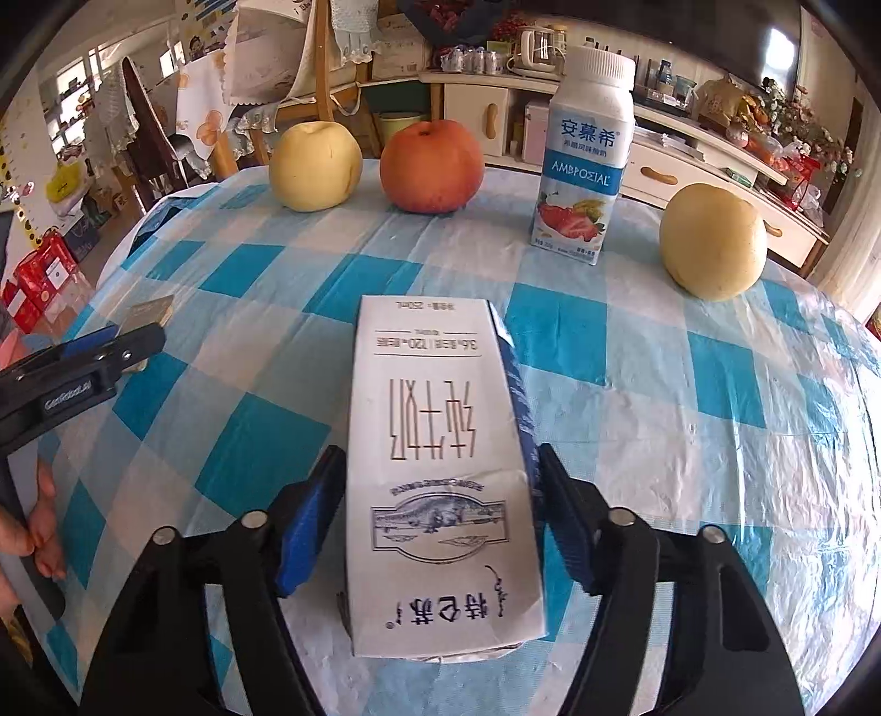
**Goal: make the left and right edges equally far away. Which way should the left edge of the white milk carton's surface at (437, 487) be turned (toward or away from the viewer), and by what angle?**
Turn it away from the viewer by 4 deg

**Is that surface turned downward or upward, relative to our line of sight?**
Upward

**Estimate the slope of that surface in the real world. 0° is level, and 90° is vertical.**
6 deg

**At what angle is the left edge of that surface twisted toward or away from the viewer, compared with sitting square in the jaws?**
Toward the viewer by 4 deg

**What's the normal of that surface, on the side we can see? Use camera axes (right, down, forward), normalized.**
x=0.07, y=-0.61, z=-0.79

